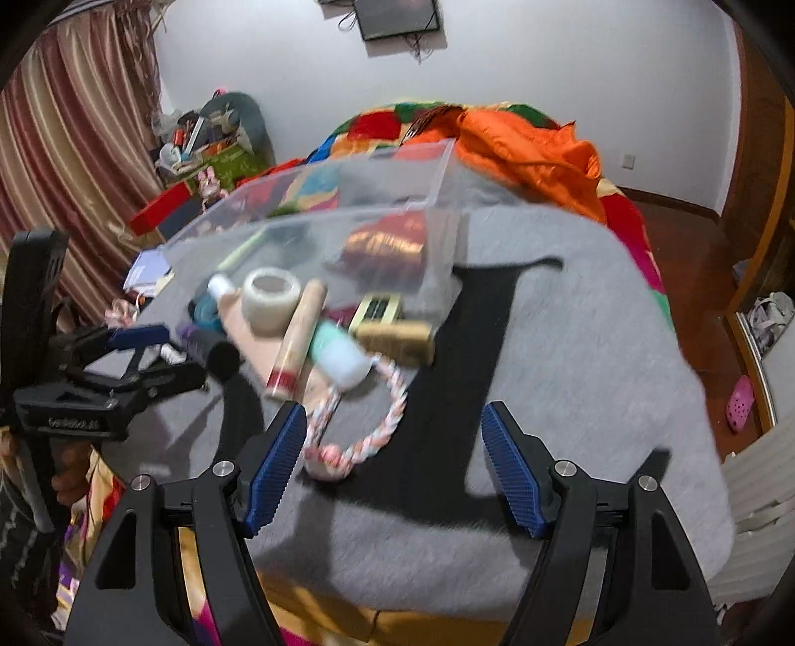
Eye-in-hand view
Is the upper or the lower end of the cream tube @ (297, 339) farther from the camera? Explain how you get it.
Ends: upper (319, 280); lower (278, 399)
Axis, lower to upper (right, down, forward): x=0.10, y=-0.77, z=0.63
Result: upper
